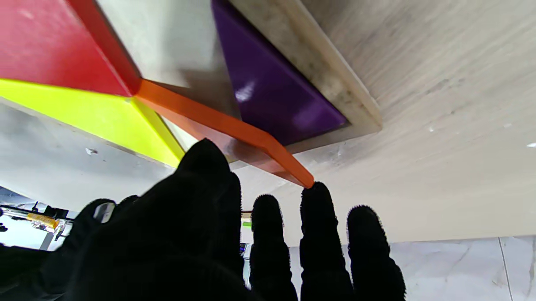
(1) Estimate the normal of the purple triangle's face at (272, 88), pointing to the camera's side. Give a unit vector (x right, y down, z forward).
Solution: [-0.19, 0.88, -0.44]
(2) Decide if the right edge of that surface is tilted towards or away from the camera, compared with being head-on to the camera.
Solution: towards
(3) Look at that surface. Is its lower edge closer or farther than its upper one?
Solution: farther
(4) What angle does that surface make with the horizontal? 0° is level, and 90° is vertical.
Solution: 2 deg
